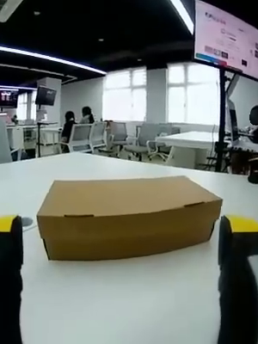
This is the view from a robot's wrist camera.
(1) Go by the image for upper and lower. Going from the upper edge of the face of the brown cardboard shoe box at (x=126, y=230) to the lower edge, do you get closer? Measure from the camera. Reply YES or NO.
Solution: NO
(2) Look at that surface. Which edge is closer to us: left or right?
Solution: Left
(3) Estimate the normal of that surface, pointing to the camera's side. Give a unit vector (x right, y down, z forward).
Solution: (0.21, 0.34, -0.92)
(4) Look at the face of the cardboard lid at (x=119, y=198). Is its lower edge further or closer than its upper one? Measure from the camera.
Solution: Closer
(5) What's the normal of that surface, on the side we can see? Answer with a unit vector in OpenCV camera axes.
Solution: (0.02, -0.96, -0.28)
